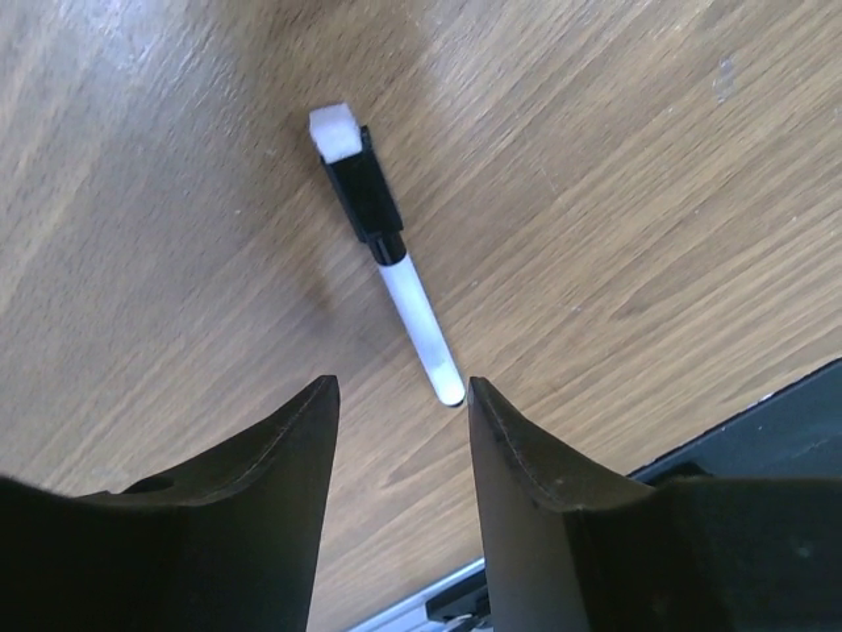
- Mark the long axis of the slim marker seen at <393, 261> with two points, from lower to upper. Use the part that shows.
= <453, 407> and <330, 104>
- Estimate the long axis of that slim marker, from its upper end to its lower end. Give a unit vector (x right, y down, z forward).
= x=0.25, y=0.64, z=0.73
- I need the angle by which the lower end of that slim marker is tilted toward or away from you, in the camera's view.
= away from me by 45°
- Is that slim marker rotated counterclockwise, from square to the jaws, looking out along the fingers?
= yep
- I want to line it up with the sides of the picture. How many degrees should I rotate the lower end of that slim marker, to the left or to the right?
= turn it to the left by 22°
